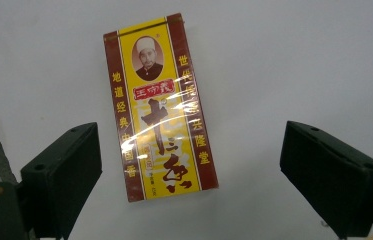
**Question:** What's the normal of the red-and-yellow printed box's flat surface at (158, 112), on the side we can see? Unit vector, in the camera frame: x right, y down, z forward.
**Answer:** x=-0.07, y=-0.13, z=-0.99

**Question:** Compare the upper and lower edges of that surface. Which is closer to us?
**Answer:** Lower.

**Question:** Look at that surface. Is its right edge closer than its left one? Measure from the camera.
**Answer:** Yes.

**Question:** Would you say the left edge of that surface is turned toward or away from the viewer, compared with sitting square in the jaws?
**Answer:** Away.

